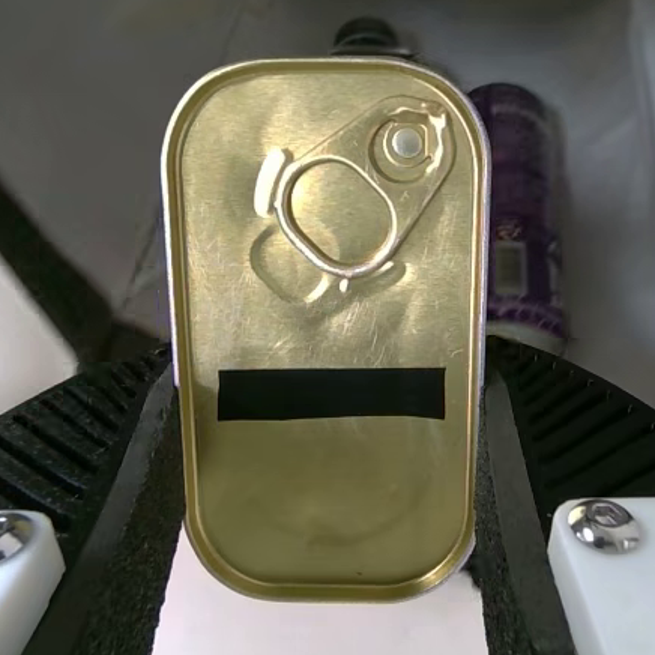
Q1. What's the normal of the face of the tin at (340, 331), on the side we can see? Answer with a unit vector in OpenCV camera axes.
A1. (-0.08, 0.20, -0.98)

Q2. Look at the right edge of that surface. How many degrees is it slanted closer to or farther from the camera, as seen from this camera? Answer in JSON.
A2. {"direction": "closer", "degrees": 4}

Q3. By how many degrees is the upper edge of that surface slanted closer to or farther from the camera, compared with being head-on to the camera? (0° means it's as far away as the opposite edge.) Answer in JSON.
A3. {"direction": "closer", "degrees": 12}

